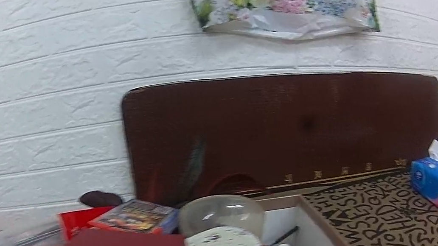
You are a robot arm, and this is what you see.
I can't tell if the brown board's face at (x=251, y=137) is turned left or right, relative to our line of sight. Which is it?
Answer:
Right.
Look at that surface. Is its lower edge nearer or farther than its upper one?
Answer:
Farther.
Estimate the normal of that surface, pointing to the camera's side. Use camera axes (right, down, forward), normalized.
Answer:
x=0.21, y=0.12, z=-0.97
